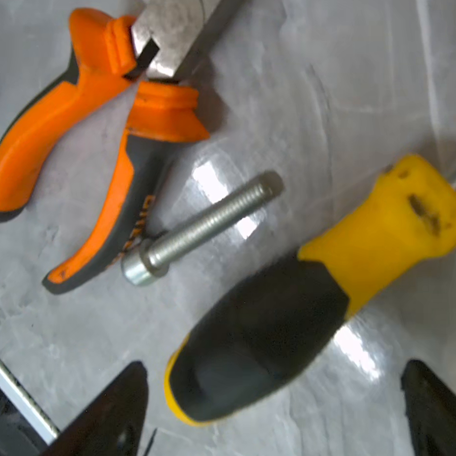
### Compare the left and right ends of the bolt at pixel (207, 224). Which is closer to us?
the right end

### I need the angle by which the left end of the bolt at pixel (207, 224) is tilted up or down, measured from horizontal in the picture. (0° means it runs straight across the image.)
down by 33 deg

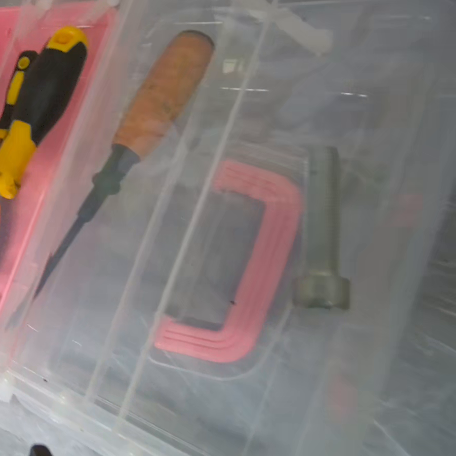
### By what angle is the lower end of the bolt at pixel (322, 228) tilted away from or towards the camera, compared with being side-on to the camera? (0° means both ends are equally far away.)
towards the camera by 23 deg

